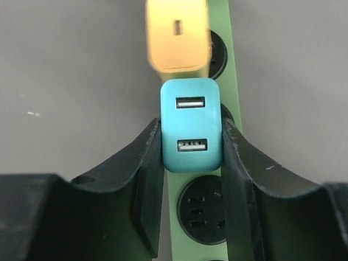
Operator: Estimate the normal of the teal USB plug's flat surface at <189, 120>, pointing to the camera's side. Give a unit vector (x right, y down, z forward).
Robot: (-0.07, -0.06, -1.00)
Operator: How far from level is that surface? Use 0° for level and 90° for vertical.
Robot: 0 degrees
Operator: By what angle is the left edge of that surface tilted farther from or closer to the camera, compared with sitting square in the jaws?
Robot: 0 degrees
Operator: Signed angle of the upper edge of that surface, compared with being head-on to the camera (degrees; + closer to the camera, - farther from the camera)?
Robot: -5
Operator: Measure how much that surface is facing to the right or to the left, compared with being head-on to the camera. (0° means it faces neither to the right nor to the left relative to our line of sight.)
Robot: 1 degree to the left
